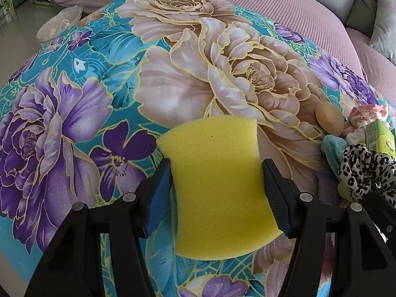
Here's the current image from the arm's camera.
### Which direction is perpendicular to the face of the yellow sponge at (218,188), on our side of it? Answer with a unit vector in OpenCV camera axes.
x=-0.04, y=-0.28, z=-0.96

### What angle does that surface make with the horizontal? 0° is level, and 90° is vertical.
9°

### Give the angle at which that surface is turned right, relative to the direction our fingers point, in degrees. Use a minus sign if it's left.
3

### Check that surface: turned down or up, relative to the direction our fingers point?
Up

